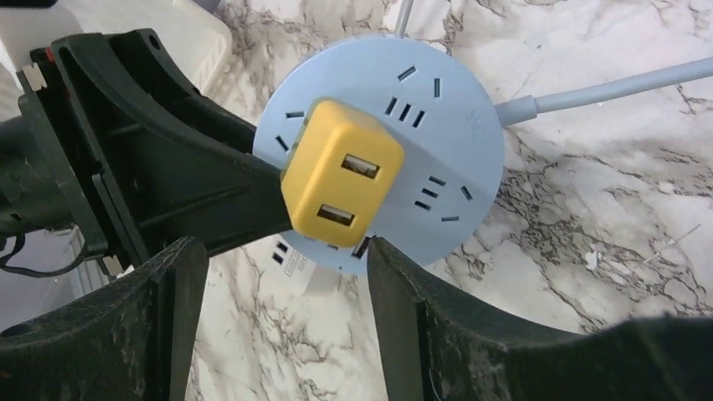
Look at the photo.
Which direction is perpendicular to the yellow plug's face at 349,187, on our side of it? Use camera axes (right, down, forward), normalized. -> (0.19, 0.41, -0.89)
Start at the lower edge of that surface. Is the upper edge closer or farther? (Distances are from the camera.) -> Closer.
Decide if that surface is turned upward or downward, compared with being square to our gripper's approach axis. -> Up.
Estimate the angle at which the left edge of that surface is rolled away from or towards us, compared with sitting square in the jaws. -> Towards by 4°.
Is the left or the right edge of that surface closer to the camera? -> Left.
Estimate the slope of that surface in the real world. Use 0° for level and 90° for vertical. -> 58°.
